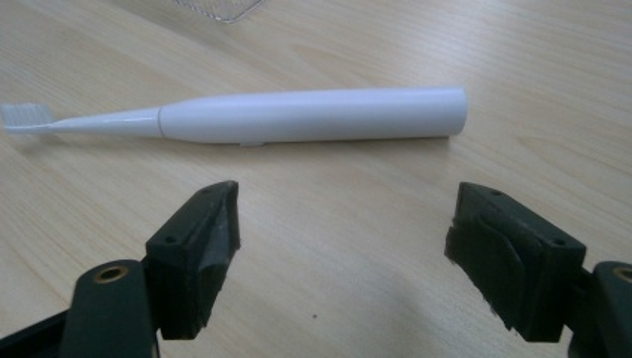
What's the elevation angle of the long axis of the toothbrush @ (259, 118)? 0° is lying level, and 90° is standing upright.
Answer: 2°
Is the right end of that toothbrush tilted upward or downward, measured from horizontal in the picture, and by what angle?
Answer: 2° up
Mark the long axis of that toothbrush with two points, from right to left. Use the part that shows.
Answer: (467, 111) and (3, 128)
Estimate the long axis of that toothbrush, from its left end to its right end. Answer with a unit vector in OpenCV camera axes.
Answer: x=1.00, y=-0.03, z=-0.04
